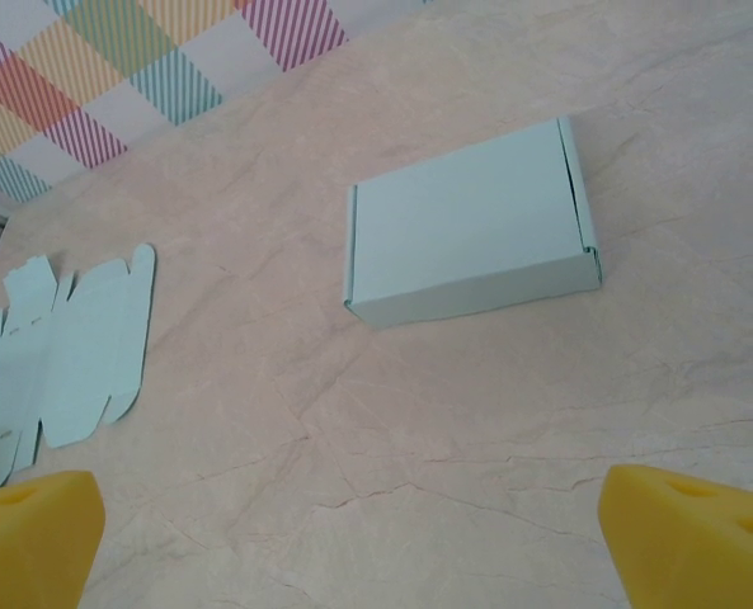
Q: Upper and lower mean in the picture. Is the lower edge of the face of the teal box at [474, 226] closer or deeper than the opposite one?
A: closer
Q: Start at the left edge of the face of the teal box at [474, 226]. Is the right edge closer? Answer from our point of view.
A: yes
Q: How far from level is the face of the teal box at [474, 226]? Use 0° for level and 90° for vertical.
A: 1 deg
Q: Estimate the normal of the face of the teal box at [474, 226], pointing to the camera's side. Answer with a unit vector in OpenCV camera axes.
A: [-0.44, -0.41, -0.80]
